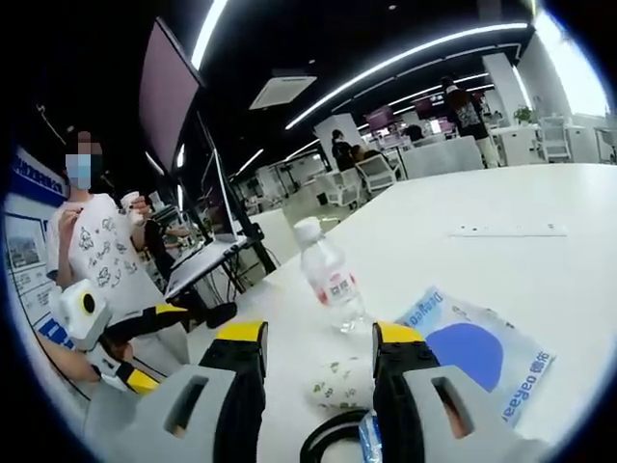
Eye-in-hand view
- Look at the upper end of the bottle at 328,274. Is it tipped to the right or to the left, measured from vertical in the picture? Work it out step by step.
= Ends: upper 302,219; lower 354,328
Result: Left.
